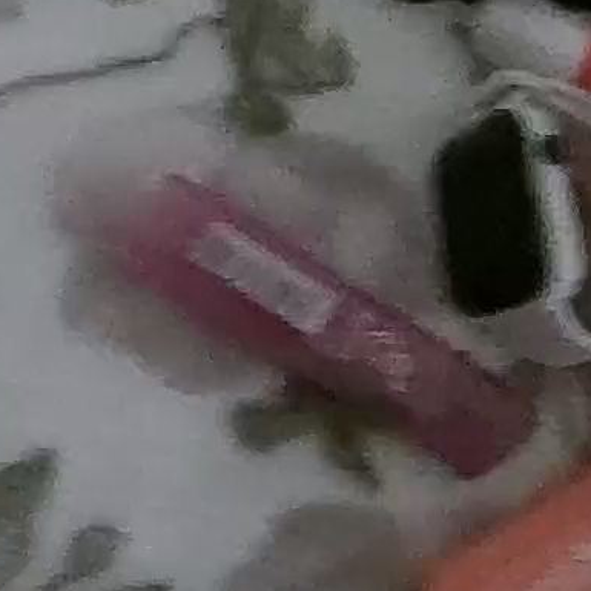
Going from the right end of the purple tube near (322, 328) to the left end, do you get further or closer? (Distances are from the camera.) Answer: Closer.
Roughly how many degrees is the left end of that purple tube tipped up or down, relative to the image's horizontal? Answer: Up by 32 degrees.
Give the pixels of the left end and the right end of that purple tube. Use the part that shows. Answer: (125, 206) and (518, 452)
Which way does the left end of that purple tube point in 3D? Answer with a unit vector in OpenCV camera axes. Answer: (-0.84, -0.52, -0.11)
